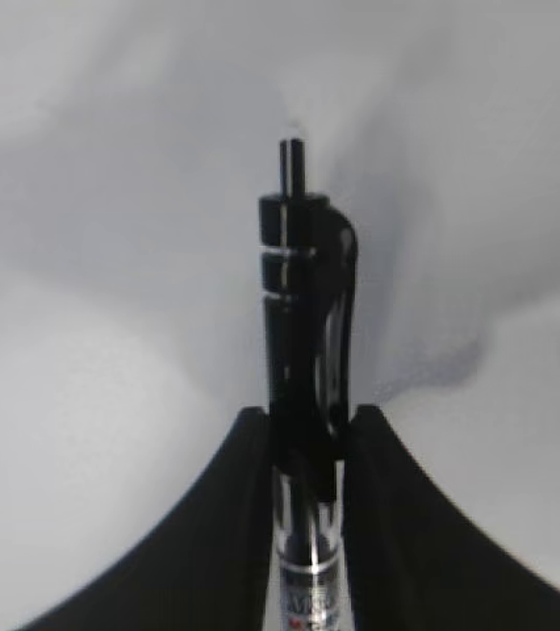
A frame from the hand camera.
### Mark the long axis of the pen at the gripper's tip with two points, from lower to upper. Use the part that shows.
x=308, y=630 and x=306, y=138

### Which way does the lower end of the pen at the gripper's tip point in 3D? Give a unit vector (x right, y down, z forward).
[0.01, 0.96, 0.27]

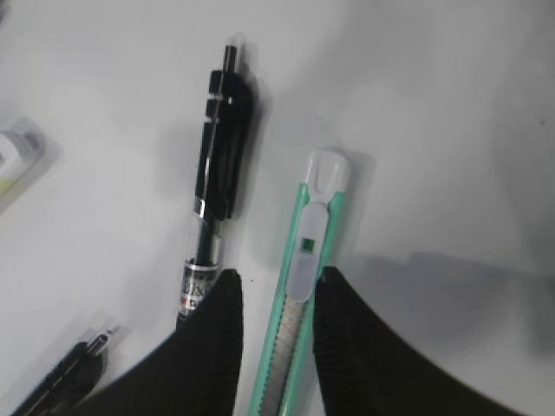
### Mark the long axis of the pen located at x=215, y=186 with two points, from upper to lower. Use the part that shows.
x=238, y=46 and x=191, y=326

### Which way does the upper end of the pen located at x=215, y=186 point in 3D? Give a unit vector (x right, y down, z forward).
[0.18, -0.98, -0.13]

